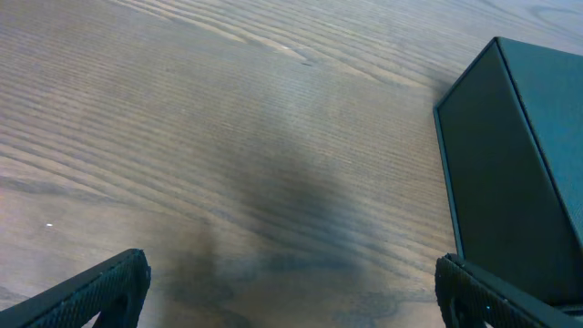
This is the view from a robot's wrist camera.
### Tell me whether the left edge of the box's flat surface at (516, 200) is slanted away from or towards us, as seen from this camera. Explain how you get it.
Normal (right, down, forward): x=-0.98, y=-0.20, z=-0.05
Result: away from us

